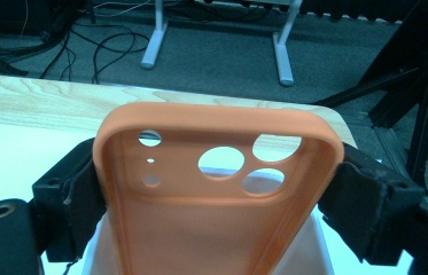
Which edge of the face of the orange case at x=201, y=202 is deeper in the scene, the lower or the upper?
Lower.
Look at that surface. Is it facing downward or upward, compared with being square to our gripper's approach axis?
Down.
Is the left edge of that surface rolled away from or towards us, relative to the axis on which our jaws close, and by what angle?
0 degrees.
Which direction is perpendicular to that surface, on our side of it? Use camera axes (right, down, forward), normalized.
(0.11, 0.53, -0.84)
